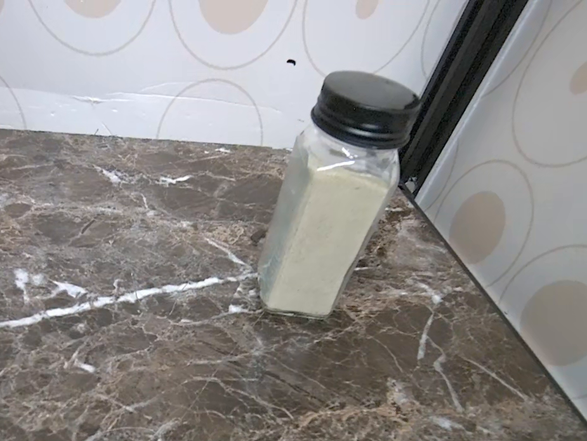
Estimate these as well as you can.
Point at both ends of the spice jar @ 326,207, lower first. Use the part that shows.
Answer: 290,317 and 369,73
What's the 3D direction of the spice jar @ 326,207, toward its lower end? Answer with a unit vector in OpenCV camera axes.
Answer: [-0.22, 0.87, 0.45]
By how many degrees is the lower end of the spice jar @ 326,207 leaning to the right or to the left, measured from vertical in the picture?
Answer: 18 deg to the left
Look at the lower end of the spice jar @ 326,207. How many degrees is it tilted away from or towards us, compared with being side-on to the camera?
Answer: 26 deg away from us
